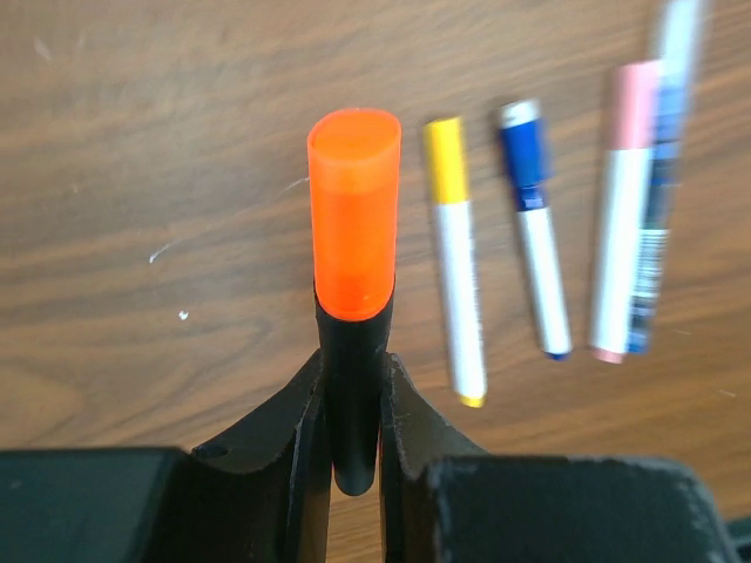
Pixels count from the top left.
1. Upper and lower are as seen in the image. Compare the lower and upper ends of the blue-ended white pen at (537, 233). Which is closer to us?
the upper end
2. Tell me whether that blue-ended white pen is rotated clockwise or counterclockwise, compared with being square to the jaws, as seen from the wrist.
counterclockwise
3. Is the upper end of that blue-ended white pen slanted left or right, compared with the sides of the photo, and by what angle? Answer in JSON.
{"direction": "left", "degrees": 10}
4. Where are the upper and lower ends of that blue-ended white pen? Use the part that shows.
(514, 103) and (559, 359)
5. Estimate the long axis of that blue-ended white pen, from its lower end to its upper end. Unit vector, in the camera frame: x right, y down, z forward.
(-0.30, -0.88, -0.38)
